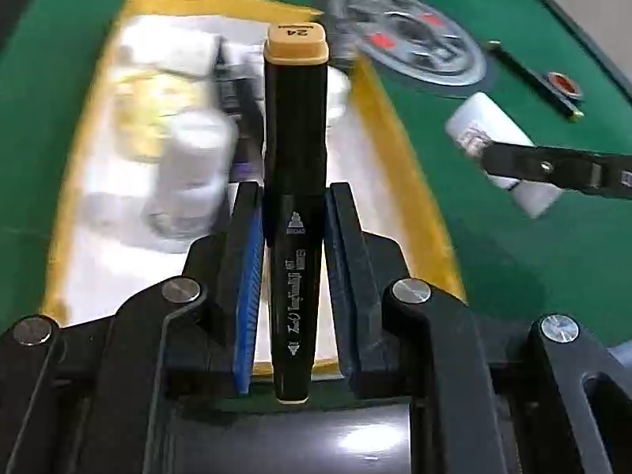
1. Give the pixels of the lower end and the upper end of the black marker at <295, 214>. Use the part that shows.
<294, 402> and <296, 23>
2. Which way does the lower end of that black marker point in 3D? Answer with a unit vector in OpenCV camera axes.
(-0.01, 0.92, 0.39)
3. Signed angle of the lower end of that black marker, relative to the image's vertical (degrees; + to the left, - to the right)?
0
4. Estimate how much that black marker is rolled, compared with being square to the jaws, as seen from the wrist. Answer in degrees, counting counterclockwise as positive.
0
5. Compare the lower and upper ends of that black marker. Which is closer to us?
upper
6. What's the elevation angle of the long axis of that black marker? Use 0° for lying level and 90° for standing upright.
54 degrees
